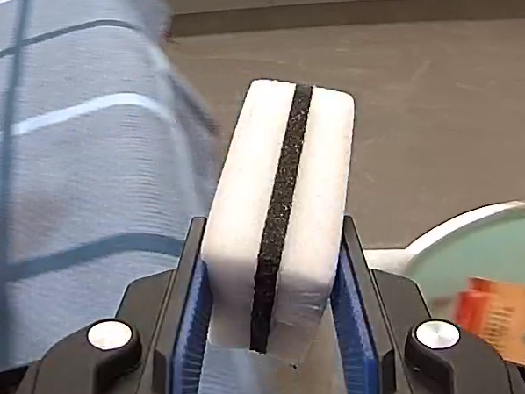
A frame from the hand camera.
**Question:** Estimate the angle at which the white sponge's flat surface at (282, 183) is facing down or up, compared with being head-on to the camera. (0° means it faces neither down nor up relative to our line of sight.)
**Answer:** 38° up.

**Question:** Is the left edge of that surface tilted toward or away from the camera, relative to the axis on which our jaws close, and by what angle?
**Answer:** 1° toward.

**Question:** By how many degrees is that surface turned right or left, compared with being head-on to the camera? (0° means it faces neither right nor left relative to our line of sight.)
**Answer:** 4° right.

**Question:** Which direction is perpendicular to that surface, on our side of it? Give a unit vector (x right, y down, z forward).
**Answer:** [0.02, -0.60, -0.80]

